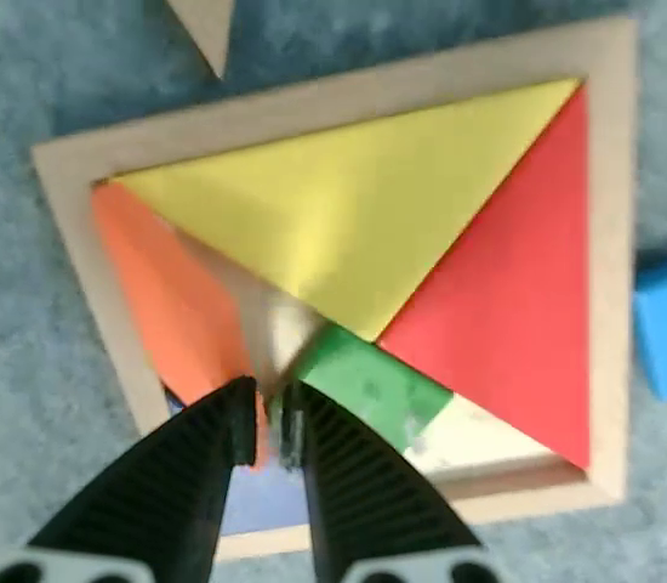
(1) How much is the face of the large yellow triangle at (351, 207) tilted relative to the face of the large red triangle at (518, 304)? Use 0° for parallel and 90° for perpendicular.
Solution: 1 degree
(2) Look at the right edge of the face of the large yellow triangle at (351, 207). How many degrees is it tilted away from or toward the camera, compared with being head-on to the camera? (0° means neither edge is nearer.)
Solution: away from the camera by 5 degrees
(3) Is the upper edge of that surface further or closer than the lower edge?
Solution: closer
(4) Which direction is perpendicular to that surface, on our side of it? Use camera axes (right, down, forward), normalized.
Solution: (0.05, 0.37, -0.93)
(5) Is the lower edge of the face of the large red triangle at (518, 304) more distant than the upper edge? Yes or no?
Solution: yes
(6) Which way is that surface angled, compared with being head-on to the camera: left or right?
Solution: right
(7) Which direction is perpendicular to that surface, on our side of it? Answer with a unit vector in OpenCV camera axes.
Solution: (0.07, 0.38, -0.92)
